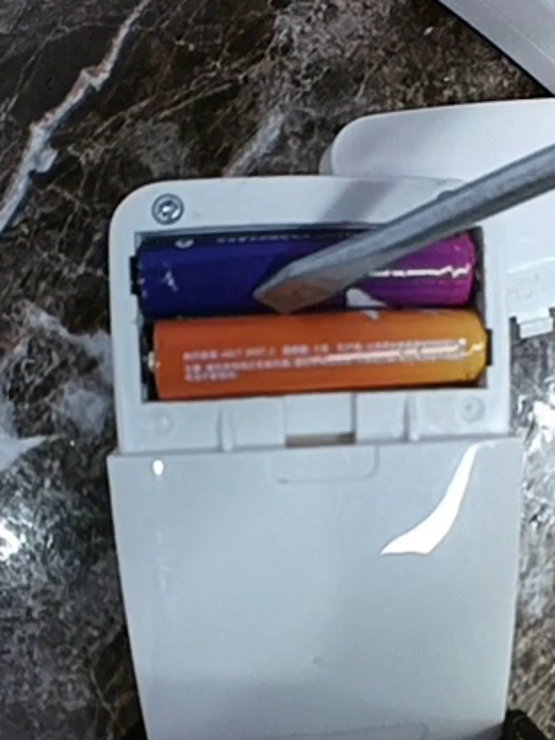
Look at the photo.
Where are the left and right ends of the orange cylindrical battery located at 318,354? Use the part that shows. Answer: 149,360 and 487,350
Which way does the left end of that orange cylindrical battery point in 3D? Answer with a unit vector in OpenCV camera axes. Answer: (-1.00, 0.03, -0.05)
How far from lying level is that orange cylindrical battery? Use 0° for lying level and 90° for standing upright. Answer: 1 degree
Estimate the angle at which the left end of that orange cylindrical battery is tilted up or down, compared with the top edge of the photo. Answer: 2 degrees down
